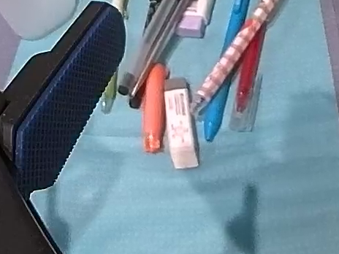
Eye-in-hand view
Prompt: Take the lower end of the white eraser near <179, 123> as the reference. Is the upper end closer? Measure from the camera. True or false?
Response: false

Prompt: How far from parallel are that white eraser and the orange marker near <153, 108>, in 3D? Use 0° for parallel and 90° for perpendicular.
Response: 9°

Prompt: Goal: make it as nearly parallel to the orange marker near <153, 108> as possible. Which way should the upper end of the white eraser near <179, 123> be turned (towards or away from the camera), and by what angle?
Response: turn it 6° towards the camera

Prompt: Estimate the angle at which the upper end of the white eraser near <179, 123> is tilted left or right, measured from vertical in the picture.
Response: 7° left

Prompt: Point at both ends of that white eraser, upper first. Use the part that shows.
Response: <174, 78> and <185, 168>

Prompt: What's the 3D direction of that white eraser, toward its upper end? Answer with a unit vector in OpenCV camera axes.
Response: x=-0.06, y=-0.89, z=0.44

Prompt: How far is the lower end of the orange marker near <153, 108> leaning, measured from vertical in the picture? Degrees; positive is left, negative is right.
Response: 3

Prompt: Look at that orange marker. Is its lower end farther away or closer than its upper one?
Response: closer

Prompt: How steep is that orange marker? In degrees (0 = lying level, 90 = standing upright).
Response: 4°

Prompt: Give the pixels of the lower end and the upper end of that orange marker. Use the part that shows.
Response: <152, 153> and <156, 63>

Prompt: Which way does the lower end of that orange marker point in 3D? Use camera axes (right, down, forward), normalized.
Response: x=-0.05, y=0.94, z=-0.34

